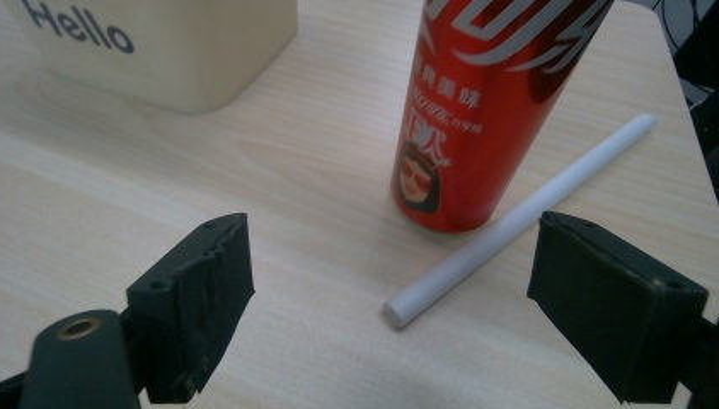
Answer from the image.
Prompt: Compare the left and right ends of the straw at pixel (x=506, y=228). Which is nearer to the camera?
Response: the left end

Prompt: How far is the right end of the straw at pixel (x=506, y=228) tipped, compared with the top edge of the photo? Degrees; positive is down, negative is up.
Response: -38

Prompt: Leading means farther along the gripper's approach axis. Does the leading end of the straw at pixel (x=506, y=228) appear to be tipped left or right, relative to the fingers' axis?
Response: right

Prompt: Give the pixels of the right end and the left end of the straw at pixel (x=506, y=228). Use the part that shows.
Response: (x=651, y=114) and (x=387, y=321)

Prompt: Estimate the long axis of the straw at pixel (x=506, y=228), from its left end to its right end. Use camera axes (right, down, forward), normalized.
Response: [0.78, -0.45, 0.43]

